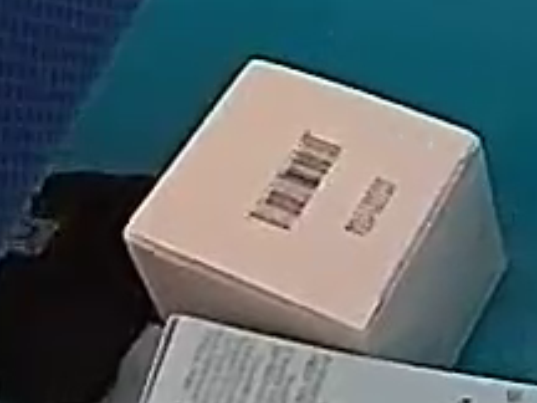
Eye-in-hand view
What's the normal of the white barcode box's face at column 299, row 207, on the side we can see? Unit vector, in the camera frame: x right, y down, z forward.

x=-0.18, y=-0.57, z=-0.80

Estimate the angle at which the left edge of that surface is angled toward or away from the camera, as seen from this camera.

12° away from the camera

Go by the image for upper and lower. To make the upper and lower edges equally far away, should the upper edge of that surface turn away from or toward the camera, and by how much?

turn it 35° toward the camera

